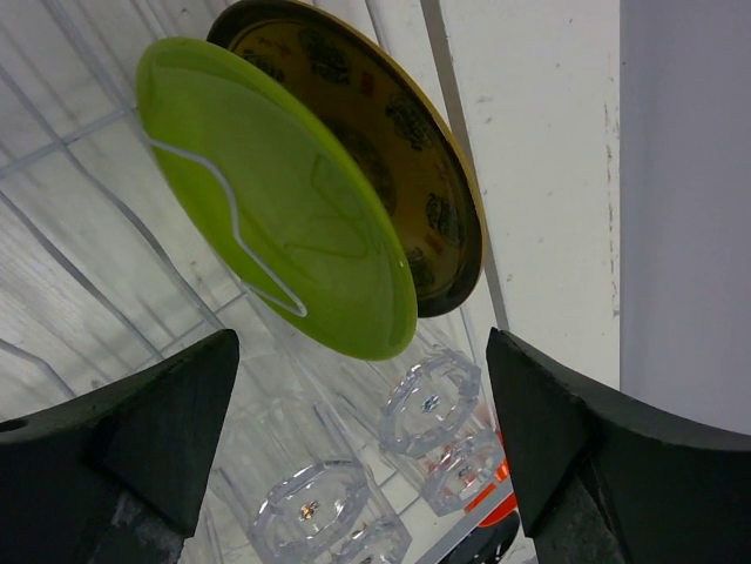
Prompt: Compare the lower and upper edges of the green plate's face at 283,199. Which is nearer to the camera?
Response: upper

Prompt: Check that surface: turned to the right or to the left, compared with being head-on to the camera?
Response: left

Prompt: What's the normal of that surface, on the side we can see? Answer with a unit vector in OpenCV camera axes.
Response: x=-0.58, y=0.64, z=-0.50

